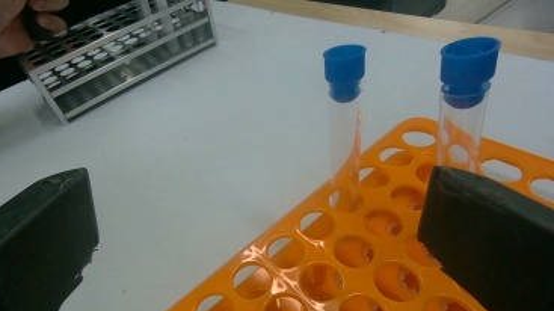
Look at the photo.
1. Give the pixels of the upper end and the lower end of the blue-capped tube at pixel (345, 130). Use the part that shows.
(343, 45) and (347, 210)
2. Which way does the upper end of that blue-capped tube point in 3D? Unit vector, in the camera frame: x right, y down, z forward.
(-0.15, -0.79, -0.60)
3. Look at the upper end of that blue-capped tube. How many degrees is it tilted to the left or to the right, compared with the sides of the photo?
1° left
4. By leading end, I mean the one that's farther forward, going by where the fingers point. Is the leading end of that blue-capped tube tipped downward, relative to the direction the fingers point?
yes
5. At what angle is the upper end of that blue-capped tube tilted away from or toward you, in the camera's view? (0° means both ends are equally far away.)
36° toward
